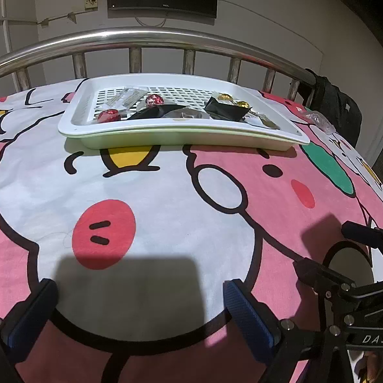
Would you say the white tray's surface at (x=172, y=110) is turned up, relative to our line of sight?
yes
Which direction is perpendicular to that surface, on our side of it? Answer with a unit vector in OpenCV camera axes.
x=0.14, y=-0.77, z=-0.63
